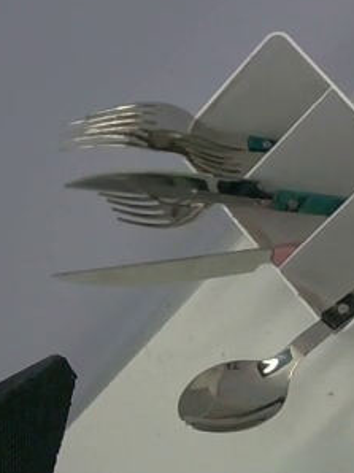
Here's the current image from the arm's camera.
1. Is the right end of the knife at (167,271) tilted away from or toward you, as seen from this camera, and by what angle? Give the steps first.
Ends: right (273,260); left (55,282)
Axis, left to right (right, down, forward): (0.95, -0.08, 0.31)
Result: 18 degrees away.
